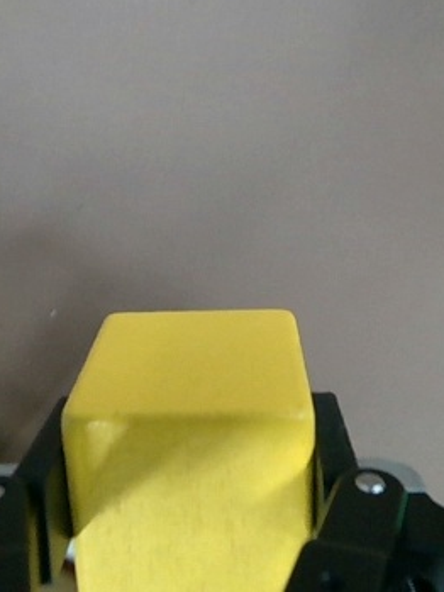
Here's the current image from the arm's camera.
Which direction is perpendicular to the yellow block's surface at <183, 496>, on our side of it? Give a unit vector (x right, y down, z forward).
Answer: (-0.03, 0.35, -0.94)
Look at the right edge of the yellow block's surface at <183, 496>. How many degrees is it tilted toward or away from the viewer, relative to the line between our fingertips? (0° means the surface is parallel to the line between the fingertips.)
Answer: 1° toward
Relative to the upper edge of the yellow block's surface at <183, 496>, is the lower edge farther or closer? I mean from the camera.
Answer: farther
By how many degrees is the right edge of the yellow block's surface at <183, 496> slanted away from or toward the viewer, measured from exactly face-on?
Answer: 5° toward
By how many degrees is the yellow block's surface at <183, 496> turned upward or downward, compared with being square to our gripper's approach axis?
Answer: 5° down
